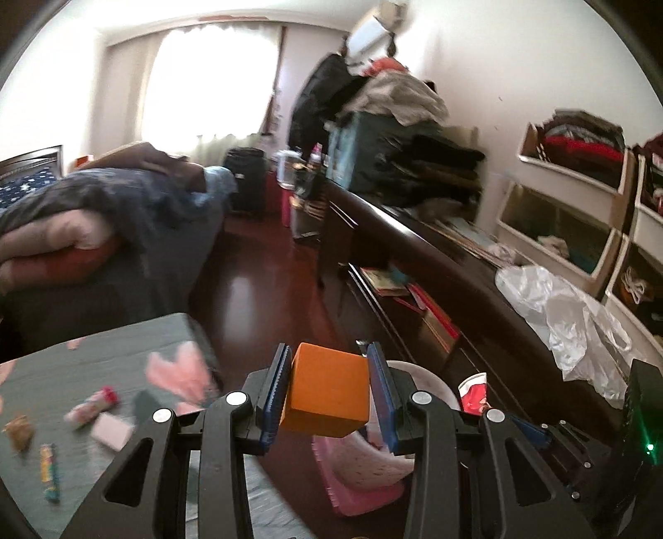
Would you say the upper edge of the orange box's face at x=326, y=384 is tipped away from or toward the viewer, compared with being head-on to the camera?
away
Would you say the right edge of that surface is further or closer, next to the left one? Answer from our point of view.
further
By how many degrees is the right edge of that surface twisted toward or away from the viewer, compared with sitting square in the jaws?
away by 18 degrees
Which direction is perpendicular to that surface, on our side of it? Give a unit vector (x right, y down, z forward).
[0.33, -0.75, -0.57]
